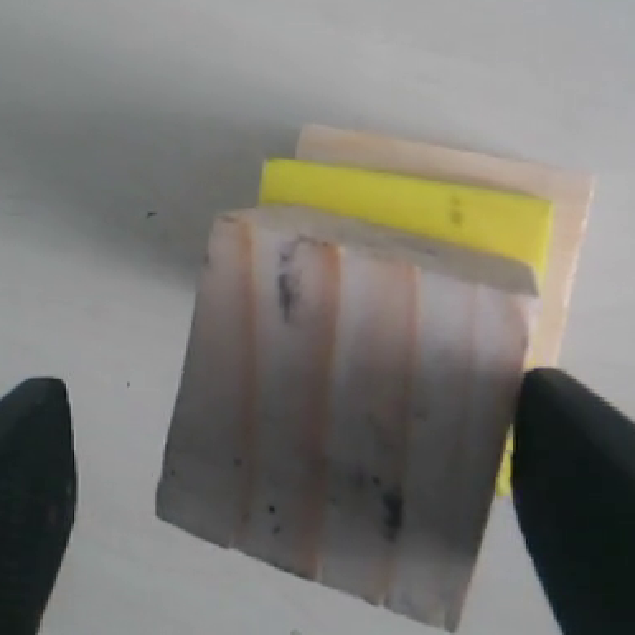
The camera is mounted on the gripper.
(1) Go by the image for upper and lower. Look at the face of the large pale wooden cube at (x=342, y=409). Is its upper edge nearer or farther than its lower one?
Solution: Nearer.
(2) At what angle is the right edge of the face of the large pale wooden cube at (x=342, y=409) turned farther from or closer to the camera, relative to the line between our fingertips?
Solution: Closer to the camera by 16 deg.
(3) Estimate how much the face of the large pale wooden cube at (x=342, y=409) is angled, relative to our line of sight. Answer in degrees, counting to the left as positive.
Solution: 11
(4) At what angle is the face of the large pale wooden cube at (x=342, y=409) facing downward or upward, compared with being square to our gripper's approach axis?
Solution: Upward by 20 deg.
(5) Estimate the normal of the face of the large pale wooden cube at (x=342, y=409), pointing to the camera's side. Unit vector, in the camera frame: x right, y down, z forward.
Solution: x=-0.22, y=0.12, z=-0.97
